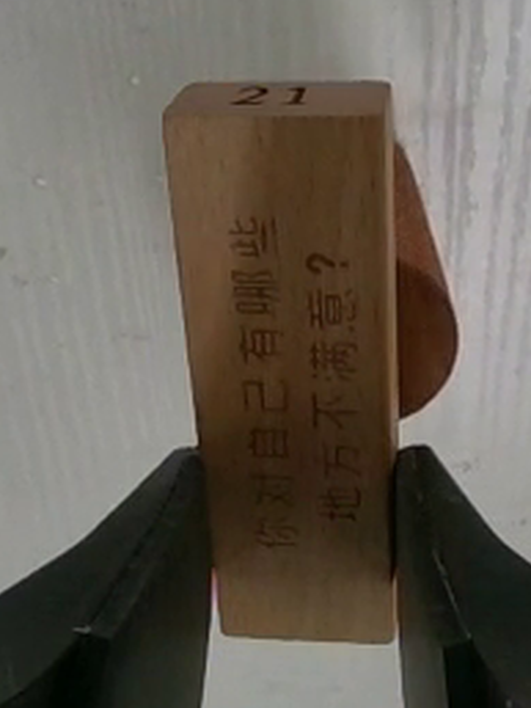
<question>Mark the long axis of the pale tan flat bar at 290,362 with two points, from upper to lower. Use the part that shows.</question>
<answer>270,79 and 310,647</answer>
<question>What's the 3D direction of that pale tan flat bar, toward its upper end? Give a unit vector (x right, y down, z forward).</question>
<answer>[-0.07, -0.90, -0.43]</answer>
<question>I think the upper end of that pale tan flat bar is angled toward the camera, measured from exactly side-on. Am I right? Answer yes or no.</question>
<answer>Yes</answer>
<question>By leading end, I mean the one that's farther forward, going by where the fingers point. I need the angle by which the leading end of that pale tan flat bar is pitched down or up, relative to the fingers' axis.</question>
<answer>Up by 64 degrees</answer>
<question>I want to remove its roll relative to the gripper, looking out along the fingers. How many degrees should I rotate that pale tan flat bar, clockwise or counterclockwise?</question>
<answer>Turn it clockwise by 2 degrees</answer>
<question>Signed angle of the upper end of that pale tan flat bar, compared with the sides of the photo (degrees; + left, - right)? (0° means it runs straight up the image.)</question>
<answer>4</answer>
